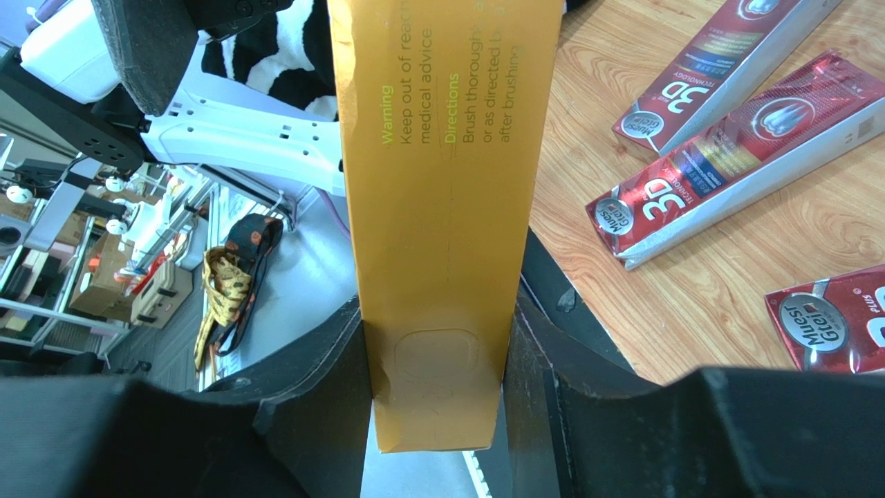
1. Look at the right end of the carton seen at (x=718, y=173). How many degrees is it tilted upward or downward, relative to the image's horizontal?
30° up
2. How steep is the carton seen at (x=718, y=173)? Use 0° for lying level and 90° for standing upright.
1°
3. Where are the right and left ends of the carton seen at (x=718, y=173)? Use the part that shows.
(x=882, y=80) and (x=601, y=240)
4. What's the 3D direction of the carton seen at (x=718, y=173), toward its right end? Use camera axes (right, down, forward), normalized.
[0.76, -0.51, -0.41]
